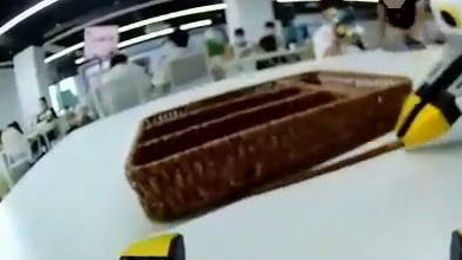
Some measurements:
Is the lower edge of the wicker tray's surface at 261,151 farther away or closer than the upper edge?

Farther away

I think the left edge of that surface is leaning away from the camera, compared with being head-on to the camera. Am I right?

No

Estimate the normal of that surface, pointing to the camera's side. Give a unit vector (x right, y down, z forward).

(0.26, 0.20, -0.95)

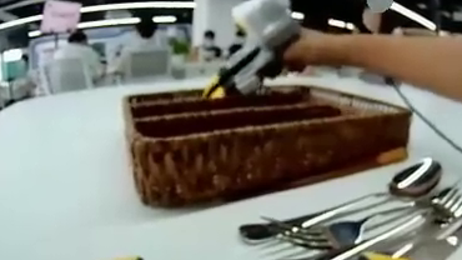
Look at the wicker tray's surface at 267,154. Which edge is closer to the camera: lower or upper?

The upper edge

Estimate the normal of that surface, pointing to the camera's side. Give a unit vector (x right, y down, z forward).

(0.41, 0.21, -0.89)

